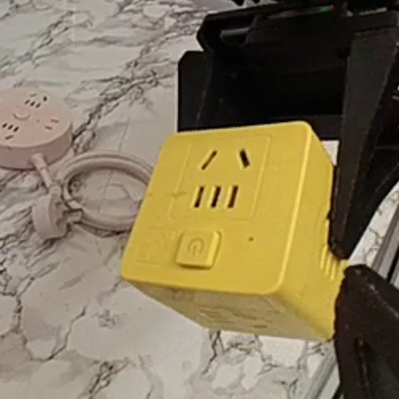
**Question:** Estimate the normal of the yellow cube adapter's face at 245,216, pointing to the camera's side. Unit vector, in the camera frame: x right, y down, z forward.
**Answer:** (-0.47, -0.44, -0.76)

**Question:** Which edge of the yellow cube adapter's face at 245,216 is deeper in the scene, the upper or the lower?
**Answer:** Upper

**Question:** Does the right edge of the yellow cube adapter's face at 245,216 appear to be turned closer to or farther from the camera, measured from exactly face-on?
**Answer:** Closer

